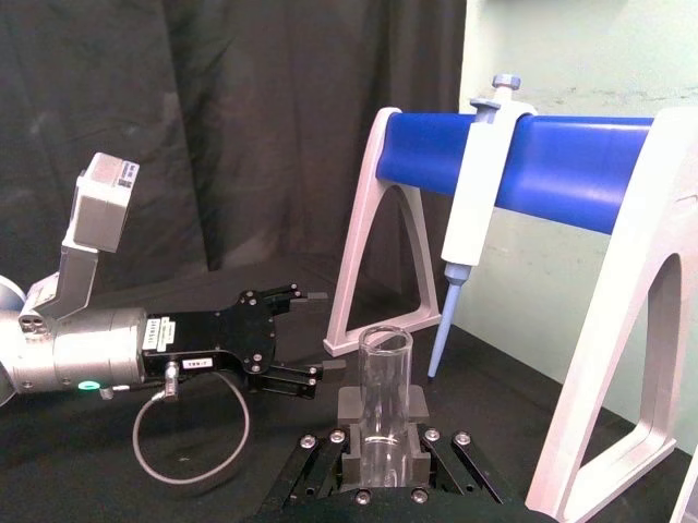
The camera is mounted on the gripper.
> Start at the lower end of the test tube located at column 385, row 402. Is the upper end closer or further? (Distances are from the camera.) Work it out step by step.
Ends: upper column 384, row 326; lower column 386, row 486
Axis, lower to upper (right, down, forward): [-0.03, -0.98, -0.17]
Result: closer
